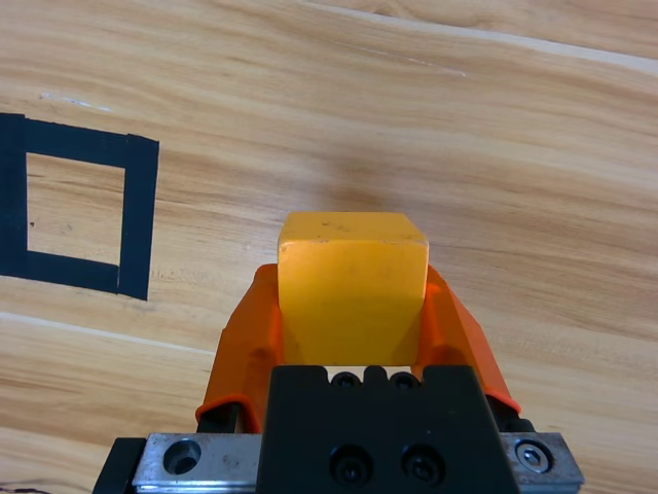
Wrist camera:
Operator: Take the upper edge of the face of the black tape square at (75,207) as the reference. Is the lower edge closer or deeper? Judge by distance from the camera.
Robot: Deeper
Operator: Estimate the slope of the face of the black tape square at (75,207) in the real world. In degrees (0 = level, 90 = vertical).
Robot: 0 deg
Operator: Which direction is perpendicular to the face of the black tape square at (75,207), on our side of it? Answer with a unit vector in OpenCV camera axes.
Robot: x=-0.05, y=0.22, z=-0.97
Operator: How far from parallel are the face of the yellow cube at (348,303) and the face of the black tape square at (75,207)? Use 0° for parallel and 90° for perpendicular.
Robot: 9 deg
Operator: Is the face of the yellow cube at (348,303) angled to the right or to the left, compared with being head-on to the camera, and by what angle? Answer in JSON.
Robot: {"direction": "right", "degrees": 5}
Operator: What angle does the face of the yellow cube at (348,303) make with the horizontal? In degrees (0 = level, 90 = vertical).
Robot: 9 deg
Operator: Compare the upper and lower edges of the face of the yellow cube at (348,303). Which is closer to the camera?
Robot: The upper edge
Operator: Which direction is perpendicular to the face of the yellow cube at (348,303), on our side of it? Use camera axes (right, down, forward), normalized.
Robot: x=0.04, y=0.34, z=-0.94
